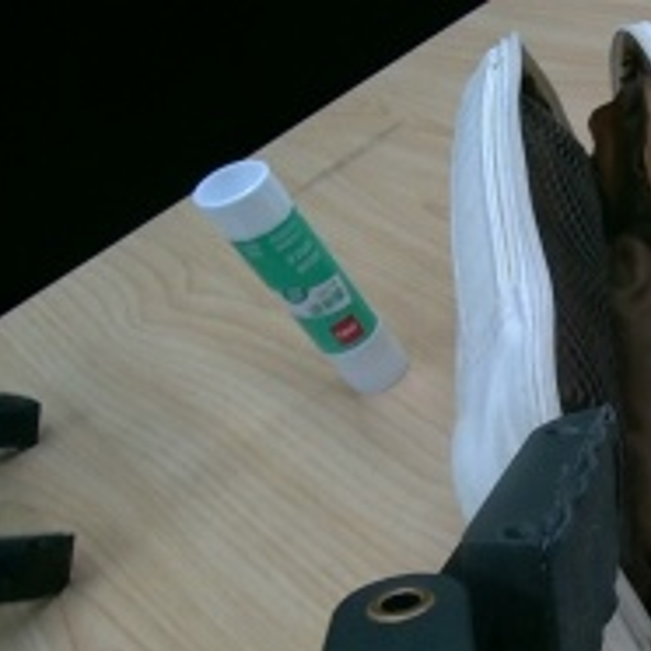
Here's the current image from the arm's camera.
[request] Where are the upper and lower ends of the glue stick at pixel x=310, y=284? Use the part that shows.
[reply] x=217, y=170 and x=392, y=384
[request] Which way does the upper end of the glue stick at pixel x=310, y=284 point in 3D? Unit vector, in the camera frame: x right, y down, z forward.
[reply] x=-0.51, y=-0.68, z=-0.52
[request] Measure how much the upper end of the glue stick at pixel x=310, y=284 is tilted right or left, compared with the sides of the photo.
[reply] 39° left
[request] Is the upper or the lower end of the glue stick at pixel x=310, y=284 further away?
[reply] lower
